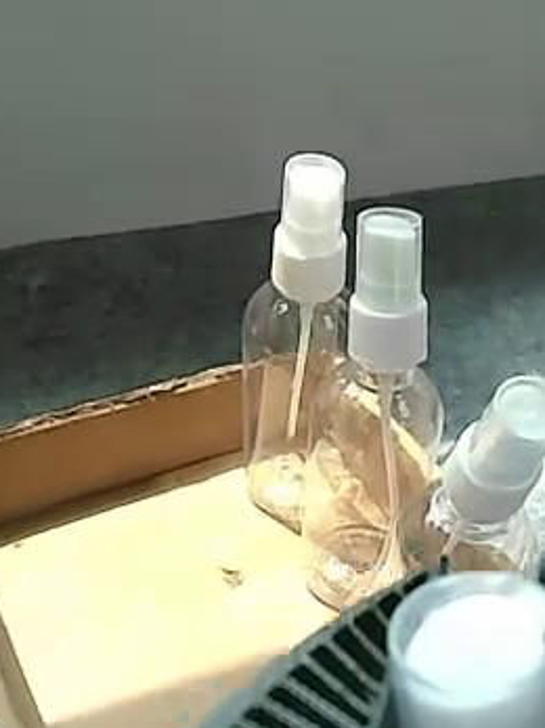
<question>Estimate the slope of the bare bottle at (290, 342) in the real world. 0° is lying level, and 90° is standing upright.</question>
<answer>84°.</answer>
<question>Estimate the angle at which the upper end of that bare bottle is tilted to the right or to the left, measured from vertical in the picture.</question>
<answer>To the right by 10°.</answer>
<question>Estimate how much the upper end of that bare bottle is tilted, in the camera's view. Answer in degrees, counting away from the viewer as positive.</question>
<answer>-43</answer>
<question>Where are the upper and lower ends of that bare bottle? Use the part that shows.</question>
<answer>(324, 155) and (258, 524)</answer>
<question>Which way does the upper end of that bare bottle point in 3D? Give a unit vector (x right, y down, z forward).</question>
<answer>[0.13, -0.73, -0.67]</answer>
